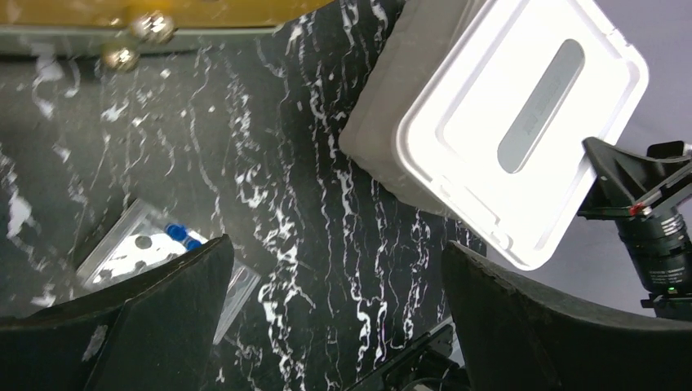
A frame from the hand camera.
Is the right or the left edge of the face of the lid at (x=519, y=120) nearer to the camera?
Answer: the left edge
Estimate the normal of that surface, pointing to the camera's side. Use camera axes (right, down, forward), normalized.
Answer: (0.23, 0.03, -0.97)
